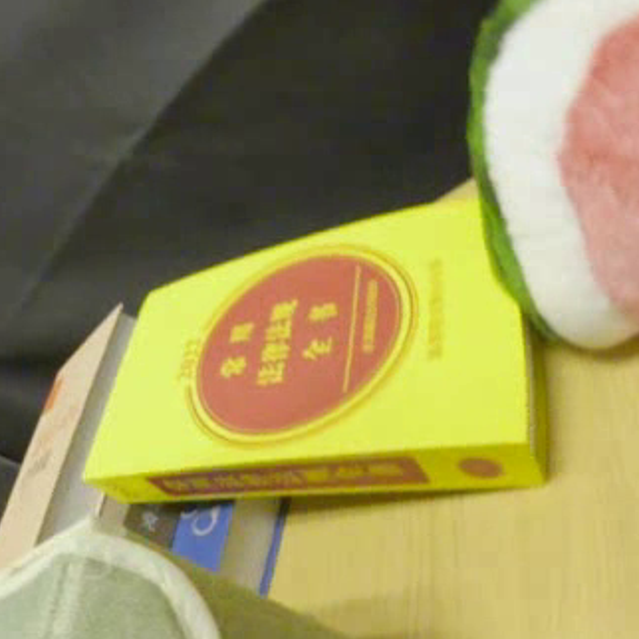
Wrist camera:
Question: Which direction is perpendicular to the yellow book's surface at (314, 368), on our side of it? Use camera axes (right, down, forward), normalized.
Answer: x=-0.44, y=-0.60, z=-0.67

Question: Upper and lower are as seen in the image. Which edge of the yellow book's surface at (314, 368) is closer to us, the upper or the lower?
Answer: lower

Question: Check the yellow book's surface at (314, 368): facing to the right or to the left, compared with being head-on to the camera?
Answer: left

